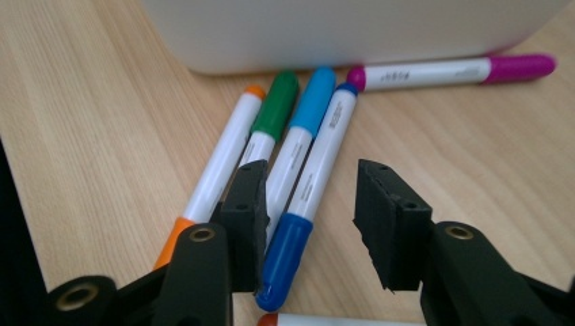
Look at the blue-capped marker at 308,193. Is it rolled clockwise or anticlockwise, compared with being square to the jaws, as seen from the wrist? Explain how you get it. Ends: upper 350,83; lower 263,309
Axis, lower to upper (right, down, forward): (0.37, -0.87, 0.33)
Fingers: (-0.01, -0.31, 0.95)
Result: Clockwise
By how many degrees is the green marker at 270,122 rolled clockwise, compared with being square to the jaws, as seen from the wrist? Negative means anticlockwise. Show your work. Ends: upper 293,73; lower 248,170
Axis, lower to upper (right, down, forward): (0.37, -0.87, 0.32)
Fingers: (-0.01, -0.31, 0.95)
Result: 27
